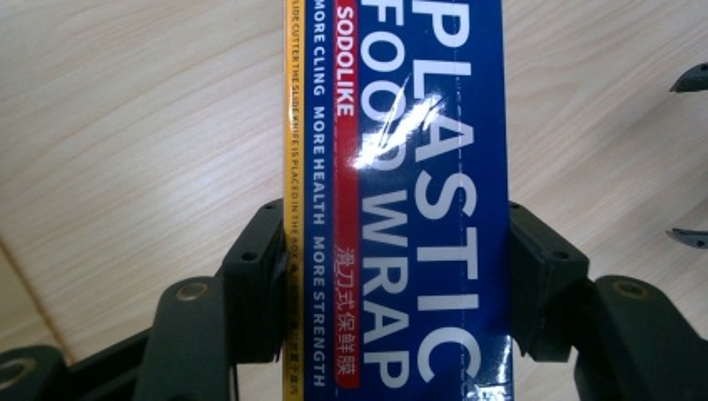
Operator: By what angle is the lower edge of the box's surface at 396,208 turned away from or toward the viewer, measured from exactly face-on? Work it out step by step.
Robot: Normal (right, down, forward): [0.06, -0.08, -0.99]
Result: Toward by 4°
